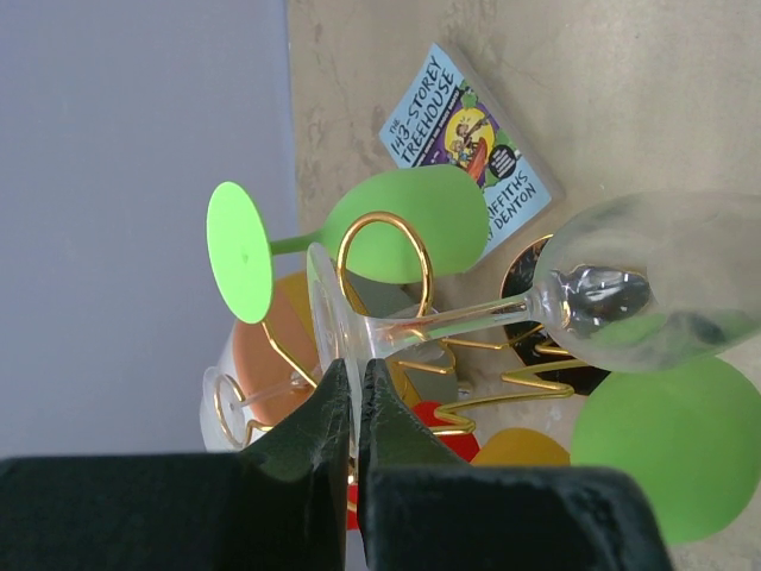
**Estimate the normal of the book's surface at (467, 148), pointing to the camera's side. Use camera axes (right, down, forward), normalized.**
x=-0.74, y=0.23, z=-0.63

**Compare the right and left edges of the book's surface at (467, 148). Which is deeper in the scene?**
The left edge.

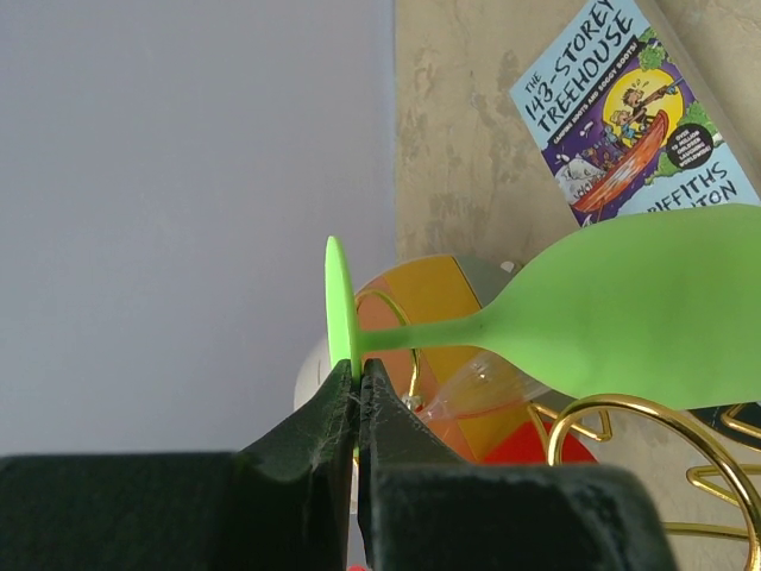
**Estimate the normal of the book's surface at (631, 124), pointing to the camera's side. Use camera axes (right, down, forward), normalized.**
x=-0.83, y=0.29, z=-0.48

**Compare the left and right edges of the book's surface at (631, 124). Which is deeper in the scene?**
The left edge.

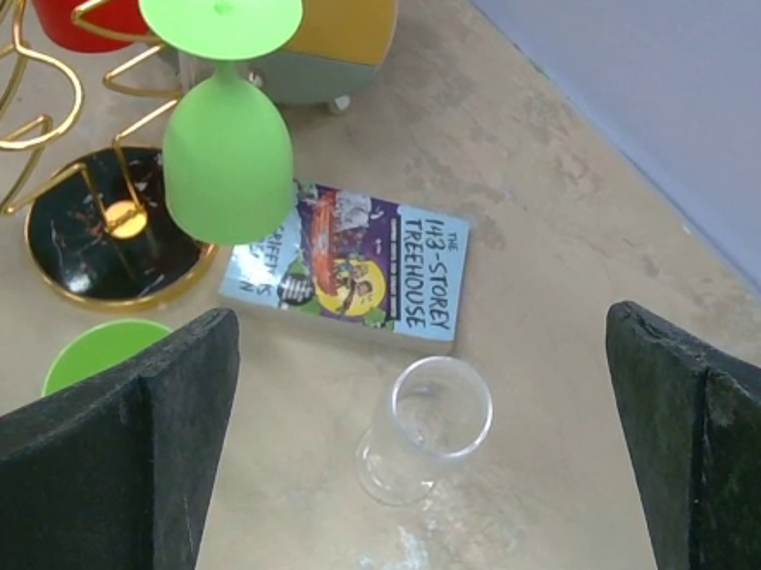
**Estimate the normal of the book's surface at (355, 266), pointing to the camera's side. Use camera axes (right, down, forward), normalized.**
x=0.12, y=-0.46, z=-0.88

